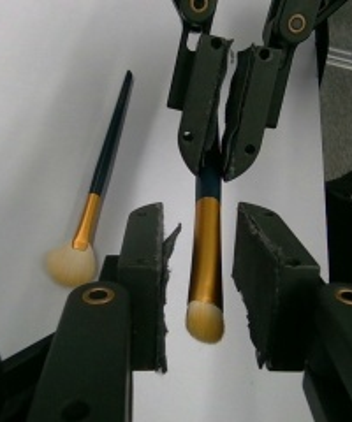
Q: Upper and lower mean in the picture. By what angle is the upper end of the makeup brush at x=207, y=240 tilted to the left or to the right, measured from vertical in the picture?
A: 2 degrees right
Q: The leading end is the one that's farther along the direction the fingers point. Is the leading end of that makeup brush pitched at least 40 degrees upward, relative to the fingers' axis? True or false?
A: False
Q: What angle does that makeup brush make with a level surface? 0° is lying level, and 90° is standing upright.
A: 16 degrees
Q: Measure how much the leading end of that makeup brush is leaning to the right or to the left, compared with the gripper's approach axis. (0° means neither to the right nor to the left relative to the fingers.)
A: 6 degrees right
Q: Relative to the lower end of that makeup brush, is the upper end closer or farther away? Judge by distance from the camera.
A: Farther away
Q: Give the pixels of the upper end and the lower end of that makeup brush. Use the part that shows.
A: x=209, y=143 and x=204, y=342
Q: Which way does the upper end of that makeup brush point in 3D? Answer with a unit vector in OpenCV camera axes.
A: (0.08, -0.72, 0.69)
